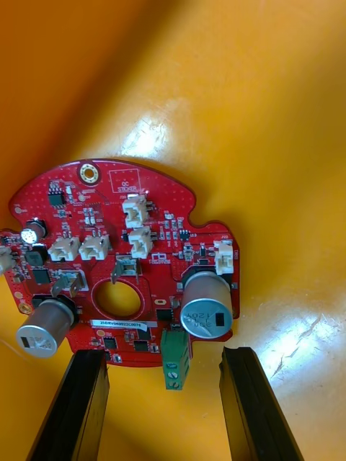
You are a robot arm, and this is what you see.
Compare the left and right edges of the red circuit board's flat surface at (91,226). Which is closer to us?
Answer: right
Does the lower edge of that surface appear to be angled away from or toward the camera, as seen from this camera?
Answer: away
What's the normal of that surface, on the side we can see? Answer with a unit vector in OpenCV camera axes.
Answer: x=-0.12, y=0.44, z=-0.89
